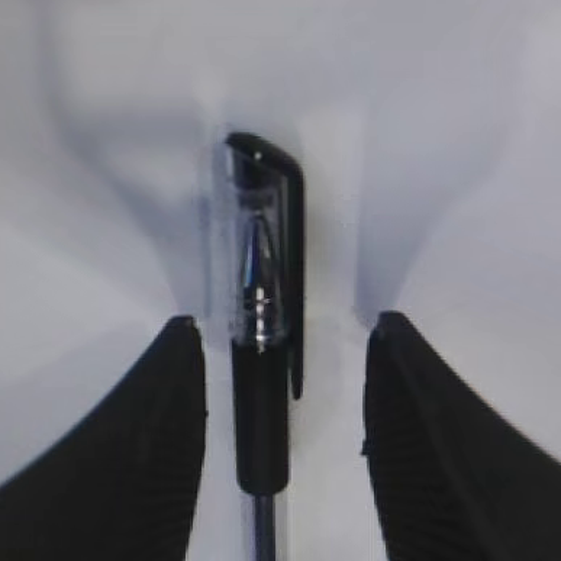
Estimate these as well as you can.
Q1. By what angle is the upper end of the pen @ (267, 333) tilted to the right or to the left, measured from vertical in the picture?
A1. 1 degree right.

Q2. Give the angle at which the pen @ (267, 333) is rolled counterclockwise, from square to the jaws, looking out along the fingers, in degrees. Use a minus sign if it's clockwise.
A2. -1

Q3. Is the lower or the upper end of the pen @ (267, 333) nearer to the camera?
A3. Upper.

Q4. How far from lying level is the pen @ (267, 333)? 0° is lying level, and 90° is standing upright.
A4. 5 degrees.

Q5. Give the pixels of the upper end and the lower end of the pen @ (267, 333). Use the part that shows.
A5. (269, 134) and (264, 560)

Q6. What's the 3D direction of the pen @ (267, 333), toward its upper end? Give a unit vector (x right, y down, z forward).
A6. [0.02, -0.93, -0.36]

